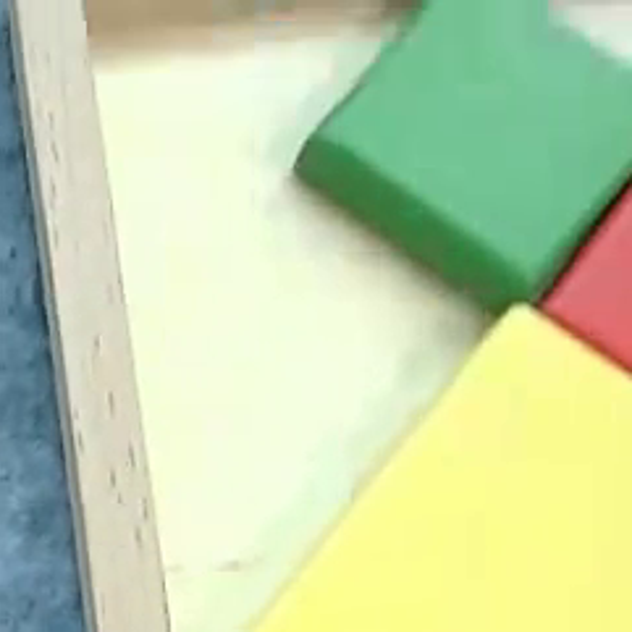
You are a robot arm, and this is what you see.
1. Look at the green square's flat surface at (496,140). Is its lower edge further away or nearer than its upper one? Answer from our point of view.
Nearer
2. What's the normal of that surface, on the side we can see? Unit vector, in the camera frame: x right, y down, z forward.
[0.29, -0.40, -0.87]
